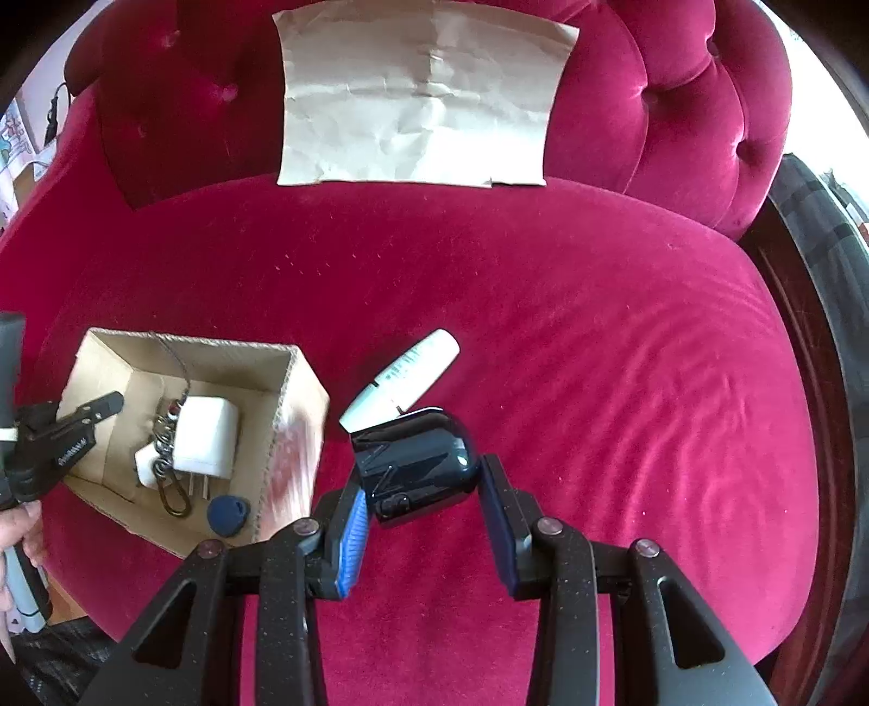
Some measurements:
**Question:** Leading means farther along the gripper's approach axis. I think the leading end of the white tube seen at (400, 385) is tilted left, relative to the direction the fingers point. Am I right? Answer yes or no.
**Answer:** No

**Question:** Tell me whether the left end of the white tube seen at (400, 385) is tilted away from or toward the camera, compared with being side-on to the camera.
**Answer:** Toward

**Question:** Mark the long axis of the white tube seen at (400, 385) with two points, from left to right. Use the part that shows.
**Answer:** (347, 432) and (453, 337)

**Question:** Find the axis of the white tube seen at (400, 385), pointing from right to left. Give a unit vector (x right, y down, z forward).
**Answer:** x=-0.71, y=0.63, z=-0.33

